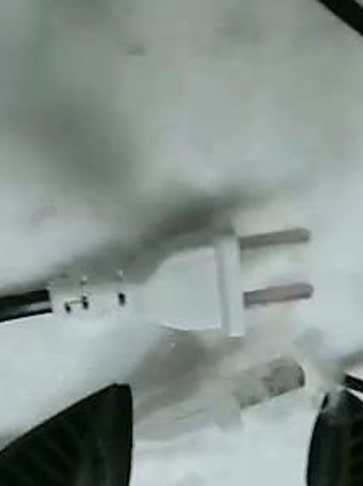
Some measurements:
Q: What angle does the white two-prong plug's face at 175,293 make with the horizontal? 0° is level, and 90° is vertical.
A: 5°
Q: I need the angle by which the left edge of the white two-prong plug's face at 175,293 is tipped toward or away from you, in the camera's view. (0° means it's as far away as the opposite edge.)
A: toward me by 16°
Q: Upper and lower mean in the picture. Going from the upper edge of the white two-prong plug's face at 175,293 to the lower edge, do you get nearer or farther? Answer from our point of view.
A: farther
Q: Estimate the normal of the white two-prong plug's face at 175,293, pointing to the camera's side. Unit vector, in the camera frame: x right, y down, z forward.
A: (0.26, 0.31, -0.92)
